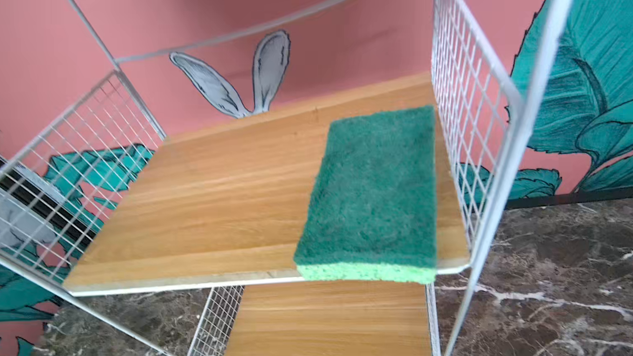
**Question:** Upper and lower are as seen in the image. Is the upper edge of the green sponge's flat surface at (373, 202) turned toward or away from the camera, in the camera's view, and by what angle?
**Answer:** Away from the camera by 47°.

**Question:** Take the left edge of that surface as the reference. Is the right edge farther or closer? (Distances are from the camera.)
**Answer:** Closer.

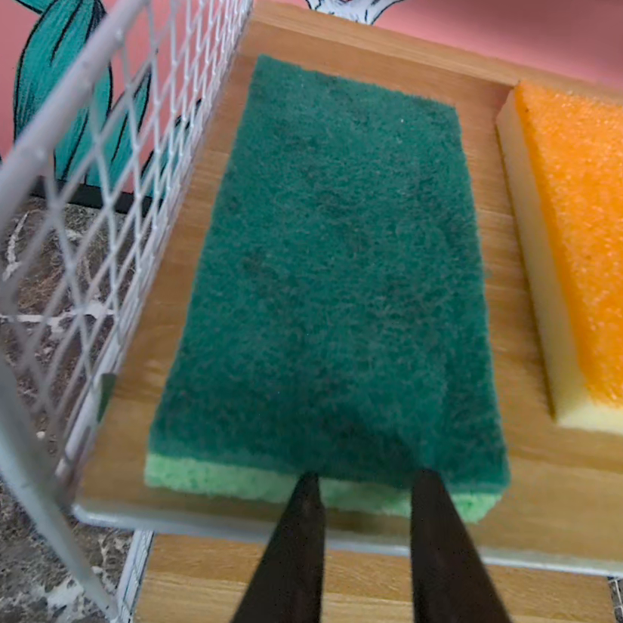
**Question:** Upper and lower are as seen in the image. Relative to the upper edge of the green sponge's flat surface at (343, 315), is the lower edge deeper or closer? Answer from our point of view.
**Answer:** Closer.

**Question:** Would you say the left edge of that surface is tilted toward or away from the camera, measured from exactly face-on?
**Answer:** Toward the camera.

